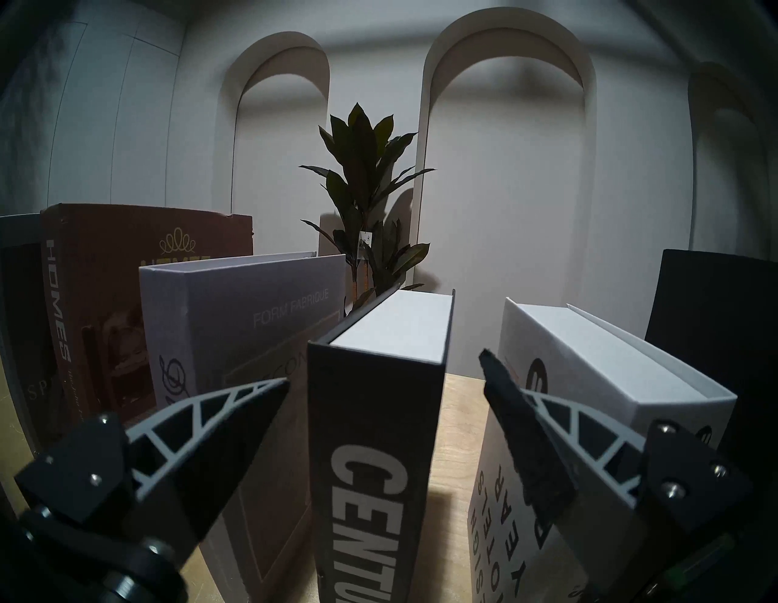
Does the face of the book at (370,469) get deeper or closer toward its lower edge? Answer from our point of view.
deeper

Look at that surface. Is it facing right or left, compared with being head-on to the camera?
left

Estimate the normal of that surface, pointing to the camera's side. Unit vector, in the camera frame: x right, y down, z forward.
(-0.22, 0.20, -0.95)

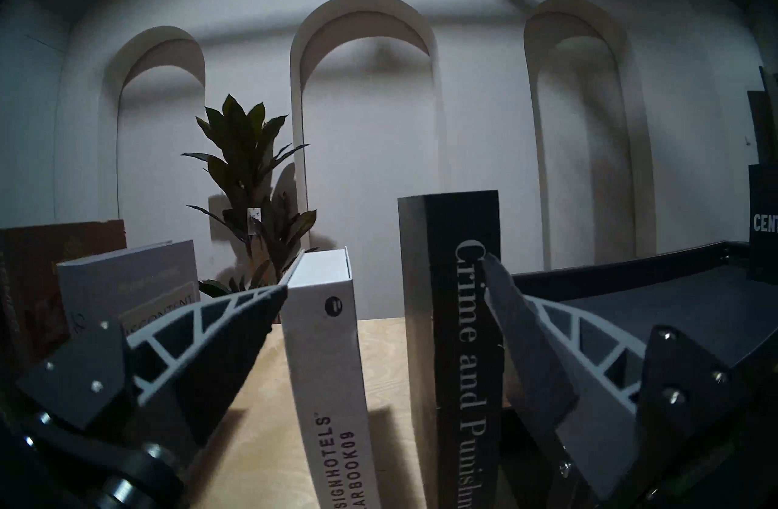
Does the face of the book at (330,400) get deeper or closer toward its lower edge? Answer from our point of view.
deeper

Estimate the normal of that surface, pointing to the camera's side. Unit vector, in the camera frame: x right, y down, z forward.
(0.18, 0.16, -0.97)

